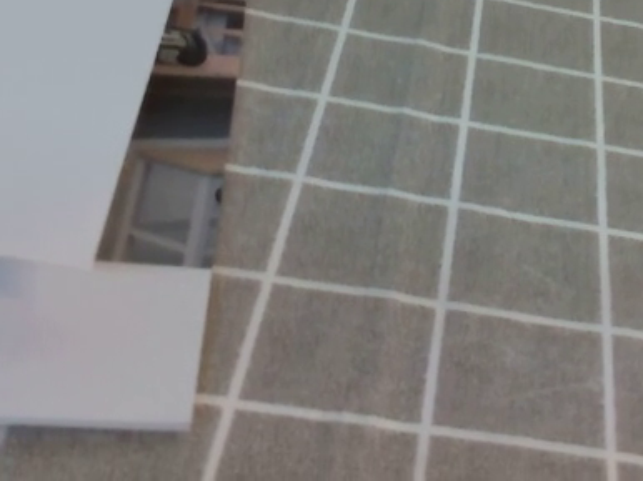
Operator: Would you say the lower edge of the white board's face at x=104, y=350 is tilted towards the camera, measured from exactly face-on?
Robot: yes
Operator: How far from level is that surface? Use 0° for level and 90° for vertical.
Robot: 2°
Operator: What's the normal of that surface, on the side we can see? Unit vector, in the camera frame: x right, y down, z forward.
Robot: [0.11, -0.62, -0.78]
